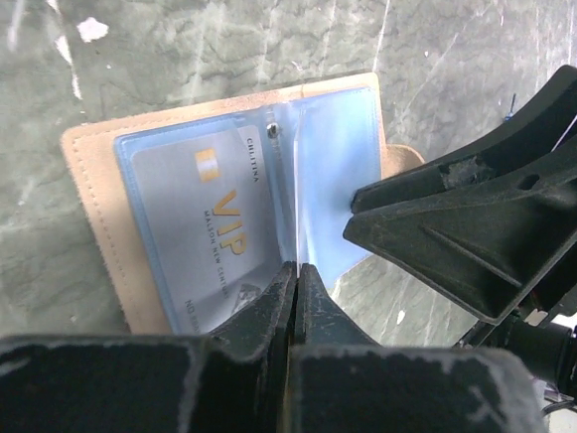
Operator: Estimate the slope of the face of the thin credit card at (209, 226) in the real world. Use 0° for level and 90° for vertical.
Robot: 1°
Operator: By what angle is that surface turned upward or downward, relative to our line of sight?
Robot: 9° down
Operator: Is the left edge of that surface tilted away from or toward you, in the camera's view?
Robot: toward
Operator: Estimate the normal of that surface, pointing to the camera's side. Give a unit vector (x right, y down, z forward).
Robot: x=0.64, y=0.12, z=-0.75
